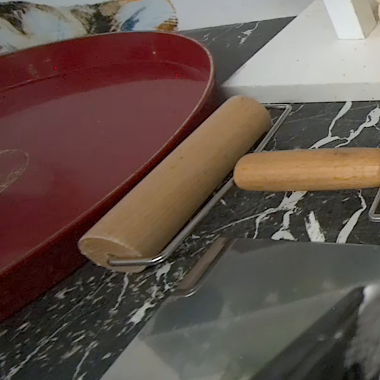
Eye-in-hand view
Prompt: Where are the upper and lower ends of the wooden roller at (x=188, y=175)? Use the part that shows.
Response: (x=258, y=102) and (x=102, y=266)

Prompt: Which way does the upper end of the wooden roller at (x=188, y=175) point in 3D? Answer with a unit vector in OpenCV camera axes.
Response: x=0.51, y=-0.70, z=0.51

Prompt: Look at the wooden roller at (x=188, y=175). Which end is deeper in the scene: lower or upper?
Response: Upper.

